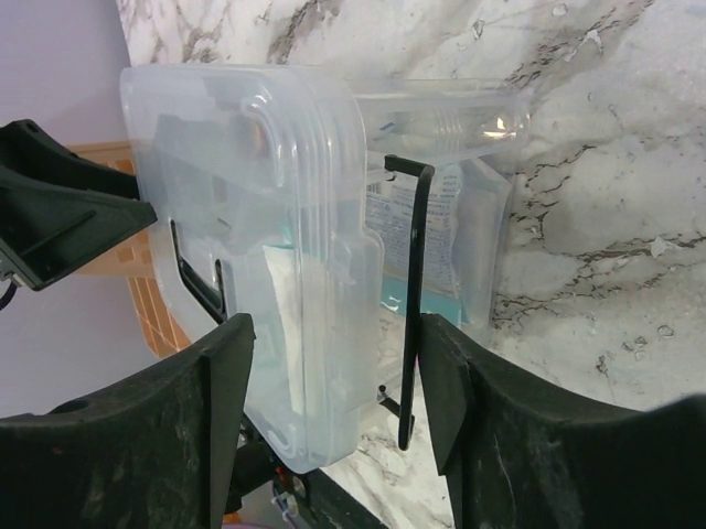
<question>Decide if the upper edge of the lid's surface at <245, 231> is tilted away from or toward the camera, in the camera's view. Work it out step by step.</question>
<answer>Normal (right, down, forward): (-0.77, 0.25, -0.59)
Result: Toward the camera.</answer>
